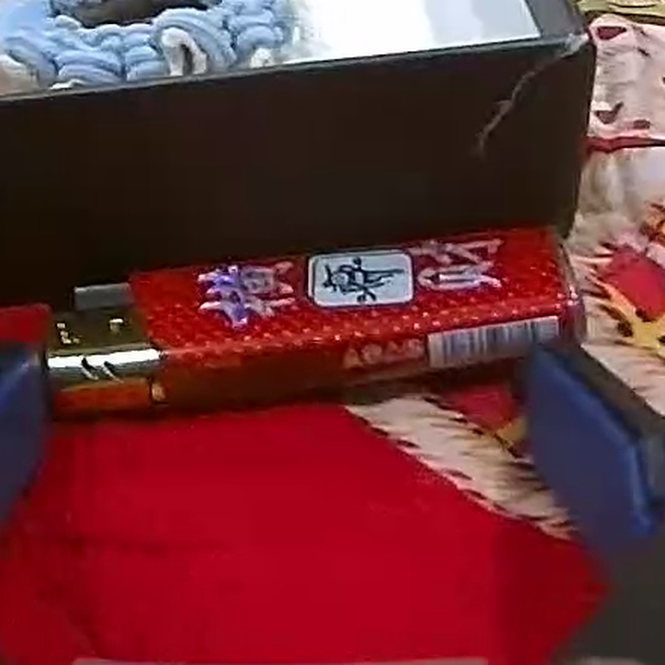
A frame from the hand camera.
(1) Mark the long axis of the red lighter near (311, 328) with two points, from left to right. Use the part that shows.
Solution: (50, 369) and (571, 278)
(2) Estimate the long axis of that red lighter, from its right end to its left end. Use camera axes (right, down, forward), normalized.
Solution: (-0.98, 0.18, -0.05)
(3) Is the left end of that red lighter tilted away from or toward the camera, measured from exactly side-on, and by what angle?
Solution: 2 degrees toward
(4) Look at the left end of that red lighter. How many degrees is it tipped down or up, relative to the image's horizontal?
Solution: 10 degrees down
